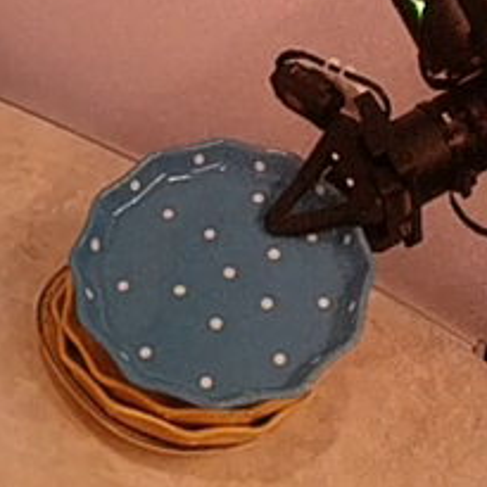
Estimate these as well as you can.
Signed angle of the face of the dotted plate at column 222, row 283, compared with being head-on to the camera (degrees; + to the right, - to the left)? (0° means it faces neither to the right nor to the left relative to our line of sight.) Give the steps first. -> Normal (right, down, forward): [0.01, -0.55, -0.83]
Result: 0
